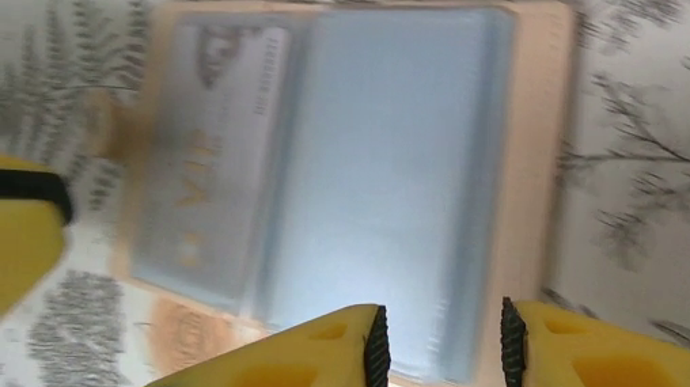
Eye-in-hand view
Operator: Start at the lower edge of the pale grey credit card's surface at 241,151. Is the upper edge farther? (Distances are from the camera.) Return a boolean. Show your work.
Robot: Normal (right, down, forward): (-0.56, -0.11, -0.82)
Result: true
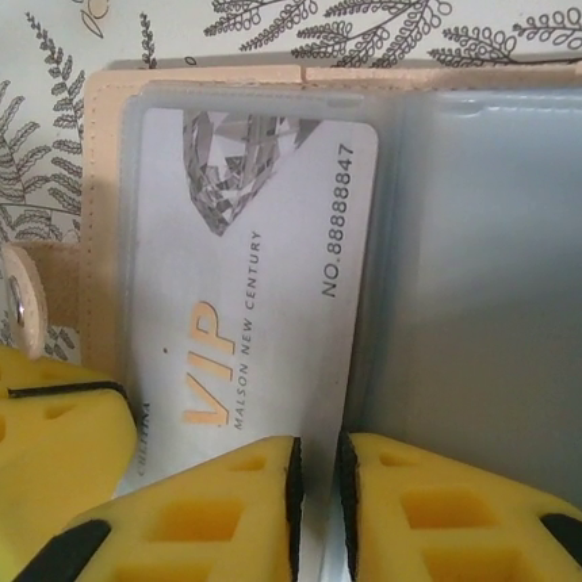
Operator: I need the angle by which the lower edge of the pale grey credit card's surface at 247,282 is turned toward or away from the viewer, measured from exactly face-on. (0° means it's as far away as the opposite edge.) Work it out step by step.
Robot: Normal (right, down, forward): (-0.57, 0.13, -0.81)
Result: away from the viewer by 9 deg
